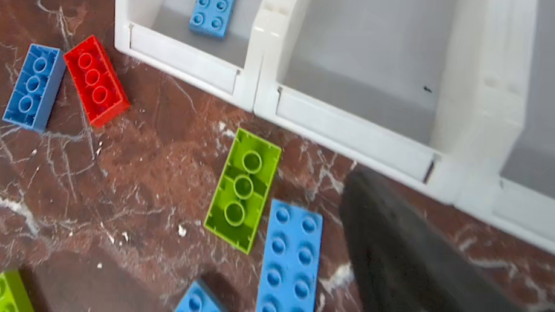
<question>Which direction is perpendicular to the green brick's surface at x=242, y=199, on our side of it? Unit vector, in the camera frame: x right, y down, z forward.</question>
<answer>(0.00, -0.10, -0.99)</answer>
